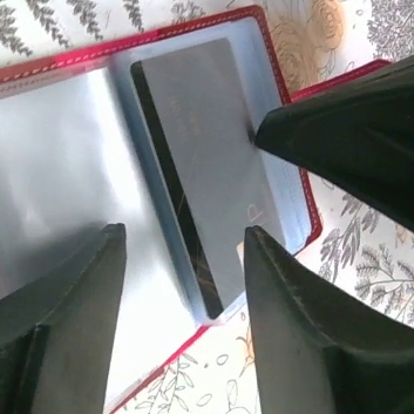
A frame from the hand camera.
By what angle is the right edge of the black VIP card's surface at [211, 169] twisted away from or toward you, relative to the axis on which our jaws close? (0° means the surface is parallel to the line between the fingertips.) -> Away by 47 deg.
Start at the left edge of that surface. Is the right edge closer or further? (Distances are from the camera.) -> Further.
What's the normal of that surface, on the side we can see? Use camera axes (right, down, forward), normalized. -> x=0.75, y=0.02, z=-0.67
